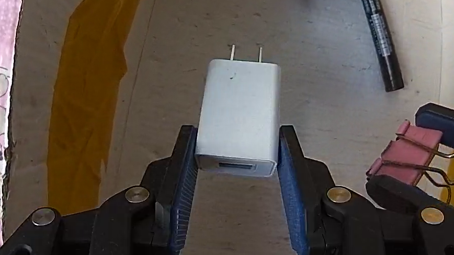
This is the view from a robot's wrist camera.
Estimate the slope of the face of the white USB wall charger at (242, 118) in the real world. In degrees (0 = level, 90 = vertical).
23 deg

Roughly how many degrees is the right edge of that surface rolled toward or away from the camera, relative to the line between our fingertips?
Toward the camera by 3 deg

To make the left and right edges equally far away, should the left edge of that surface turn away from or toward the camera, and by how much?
Turn it toward the camera by 1 deg

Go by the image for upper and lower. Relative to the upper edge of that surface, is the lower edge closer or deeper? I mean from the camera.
Closer

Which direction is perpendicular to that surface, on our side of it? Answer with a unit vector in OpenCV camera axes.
(-0.06, -0.32, -0.94)

